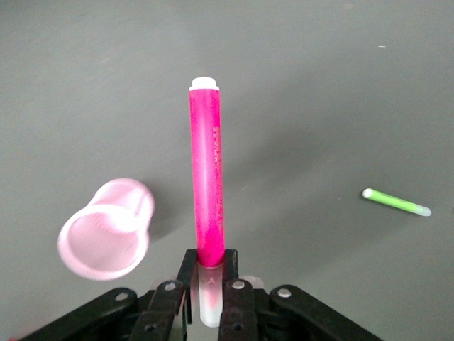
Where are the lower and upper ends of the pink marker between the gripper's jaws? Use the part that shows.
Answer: column 212, row 266 and column 202, row 77
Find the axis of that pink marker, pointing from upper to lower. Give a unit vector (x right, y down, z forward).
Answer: (0.03, 0.98, 0.19)
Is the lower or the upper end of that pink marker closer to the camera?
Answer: The upper end
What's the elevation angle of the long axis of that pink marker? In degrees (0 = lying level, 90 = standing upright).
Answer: 6 deg
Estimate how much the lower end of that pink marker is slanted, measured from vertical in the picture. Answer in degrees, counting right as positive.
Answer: 3
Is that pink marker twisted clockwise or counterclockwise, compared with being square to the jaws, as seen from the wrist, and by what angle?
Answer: 1 deg counterclockwise
